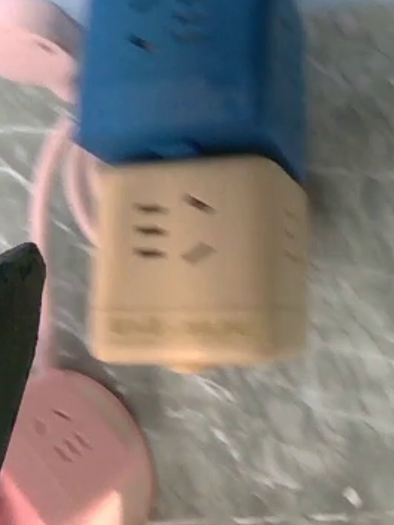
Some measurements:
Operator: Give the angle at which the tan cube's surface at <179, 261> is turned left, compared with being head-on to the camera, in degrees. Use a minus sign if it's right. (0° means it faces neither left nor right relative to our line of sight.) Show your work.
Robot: Normal (right, down, forward): x=-0.29, y=-0.05, z=-0.96
Result: 19
